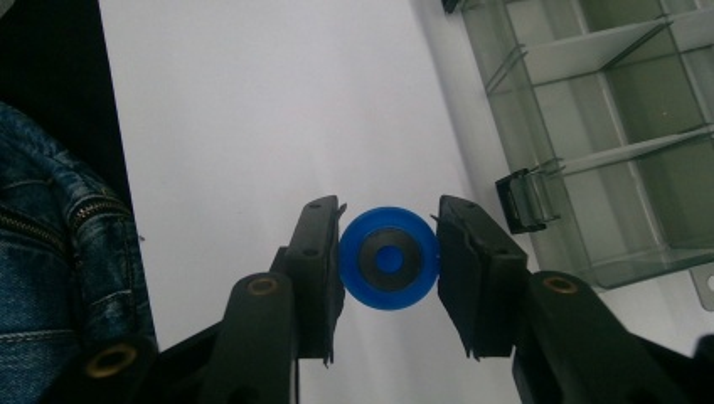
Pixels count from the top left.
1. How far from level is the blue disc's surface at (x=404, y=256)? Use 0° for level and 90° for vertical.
9 degrees
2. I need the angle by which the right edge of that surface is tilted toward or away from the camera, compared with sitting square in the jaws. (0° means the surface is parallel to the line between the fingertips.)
1 degree away
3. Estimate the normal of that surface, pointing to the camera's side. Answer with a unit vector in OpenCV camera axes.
(0.02, 0.02, -1.00)
